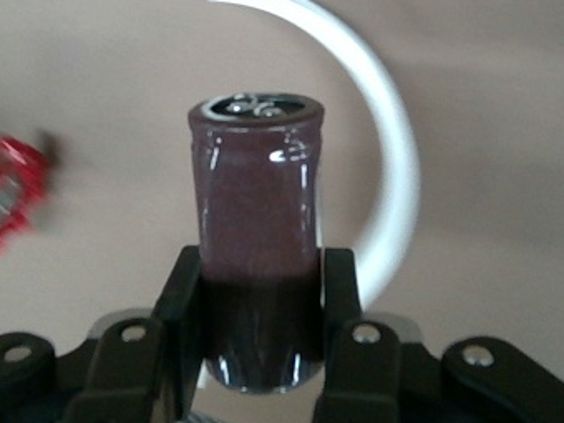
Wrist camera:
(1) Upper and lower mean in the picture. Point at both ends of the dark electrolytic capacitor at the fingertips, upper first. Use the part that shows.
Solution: (252, 92) and (266, 392)
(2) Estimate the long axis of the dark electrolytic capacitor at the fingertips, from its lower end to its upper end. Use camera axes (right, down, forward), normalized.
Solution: x=-0.04, y=-0.95, z=-0.32
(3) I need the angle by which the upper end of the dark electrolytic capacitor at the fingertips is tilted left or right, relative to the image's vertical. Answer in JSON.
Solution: {"direction": "left", "degrees": 3}
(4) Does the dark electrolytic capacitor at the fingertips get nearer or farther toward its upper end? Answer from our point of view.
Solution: Nearer.
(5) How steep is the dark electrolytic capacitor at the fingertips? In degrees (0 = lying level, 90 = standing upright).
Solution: 5 degrees.
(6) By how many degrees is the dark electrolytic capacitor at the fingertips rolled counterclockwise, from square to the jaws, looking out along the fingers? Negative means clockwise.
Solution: 1
